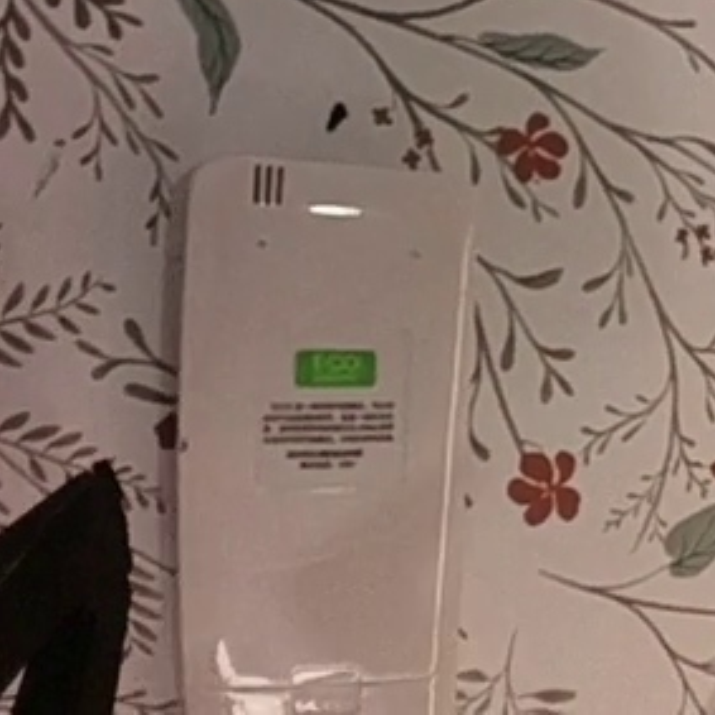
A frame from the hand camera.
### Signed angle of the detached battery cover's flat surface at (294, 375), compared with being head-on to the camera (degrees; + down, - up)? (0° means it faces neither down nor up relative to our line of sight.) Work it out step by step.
Normal (right, down, forward): x=0.22, y=0.17, z=-0.96
Result: 11

